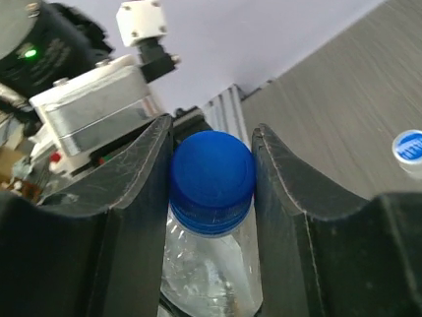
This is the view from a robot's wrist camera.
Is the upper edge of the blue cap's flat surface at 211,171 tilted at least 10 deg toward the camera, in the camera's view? no
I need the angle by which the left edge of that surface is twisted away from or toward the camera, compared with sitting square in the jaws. toward the camera by 6 deg
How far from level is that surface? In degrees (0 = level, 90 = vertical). 48 deg
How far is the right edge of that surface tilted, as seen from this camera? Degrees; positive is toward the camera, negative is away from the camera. -6
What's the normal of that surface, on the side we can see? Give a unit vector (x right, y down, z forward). x=0.10, y=-0.45, z=-0.89
